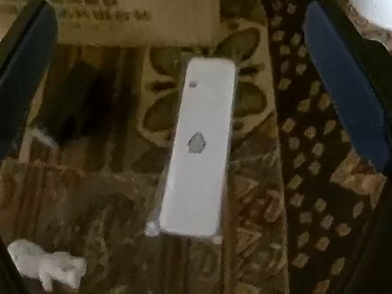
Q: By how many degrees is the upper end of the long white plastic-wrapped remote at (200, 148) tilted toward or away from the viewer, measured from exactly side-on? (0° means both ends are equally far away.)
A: 18 degrees away.
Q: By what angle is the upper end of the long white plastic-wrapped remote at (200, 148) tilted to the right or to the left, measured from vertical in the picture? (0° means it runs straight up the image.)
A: 9 degrees right.
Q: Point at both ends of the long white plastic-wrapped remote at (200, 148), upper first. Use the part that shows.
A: (213, 57) and (186, 236)
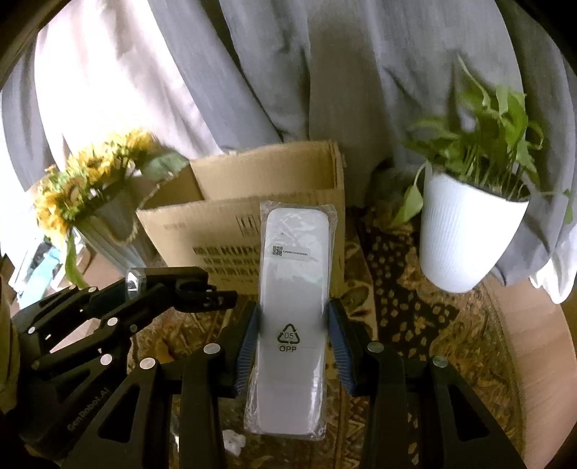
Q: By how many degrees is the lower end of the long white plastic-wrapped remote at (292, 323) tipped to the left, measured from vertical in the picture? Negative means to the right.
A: 3
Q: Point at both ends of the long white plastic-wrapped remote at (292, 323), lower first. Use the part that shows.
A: (287, 435) and (297, 208)
